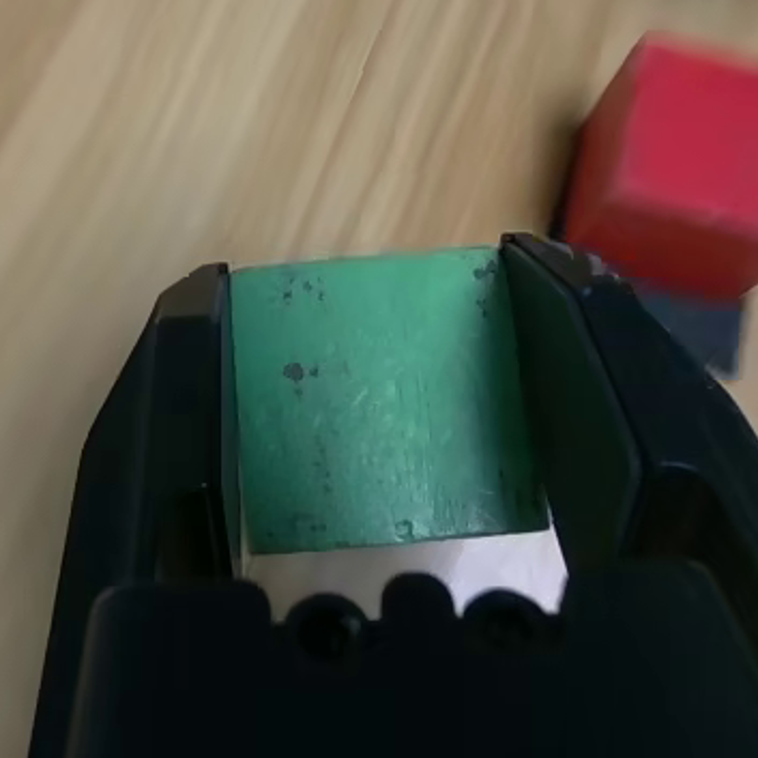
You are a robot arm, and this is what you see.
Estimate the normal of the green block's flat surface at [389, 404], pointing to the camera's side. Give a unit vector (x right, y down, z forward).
(0.10, -0.14, -0.98)
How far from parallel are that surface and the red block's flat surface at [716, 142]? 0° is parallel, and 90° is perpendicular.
5 degrees
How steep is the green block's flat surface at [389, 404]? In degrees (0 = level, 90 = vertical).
6 degrees
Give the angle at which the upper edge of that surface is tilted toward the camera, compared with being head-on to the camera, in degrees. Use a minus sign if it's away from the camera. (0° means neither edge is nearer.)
-7
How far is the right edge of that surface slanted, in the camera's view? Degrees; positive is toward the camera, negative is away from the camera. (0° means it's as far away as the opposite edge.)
-7
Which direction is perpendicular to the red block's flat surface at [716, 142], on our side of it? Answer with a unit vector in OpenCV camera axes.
(0.11, -0.23, -0.97)
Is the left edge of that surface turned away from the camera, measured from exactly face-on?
no
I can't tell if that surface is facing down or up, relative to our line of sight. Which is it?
up
